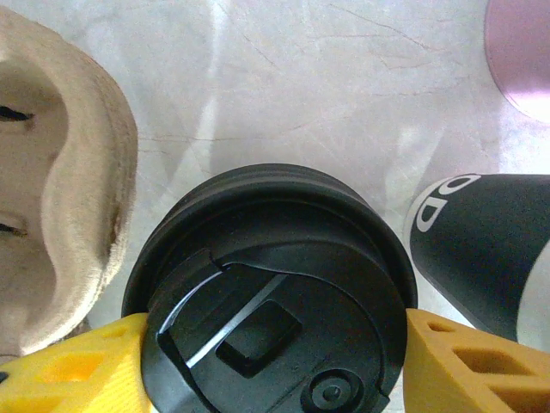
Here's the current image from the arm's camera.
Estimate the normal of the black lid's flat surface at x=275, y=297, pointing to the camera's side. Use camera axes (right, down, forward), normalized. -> [0.10, 0.20, -0.97]
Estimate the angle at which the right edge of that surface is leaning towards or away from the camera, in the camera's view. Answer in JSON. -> {"direction": "away", "degrees": 6}
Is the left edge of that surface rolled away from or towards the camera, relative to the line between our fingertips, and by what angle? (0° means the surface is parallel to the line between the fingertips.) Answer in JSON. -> {"direction": "towards", "degrees": 5}
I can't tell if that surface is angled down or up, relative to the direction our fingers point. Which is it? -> Up.
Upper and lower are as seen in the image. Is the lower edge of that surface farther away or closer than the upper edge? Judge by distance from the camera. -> Farther away.
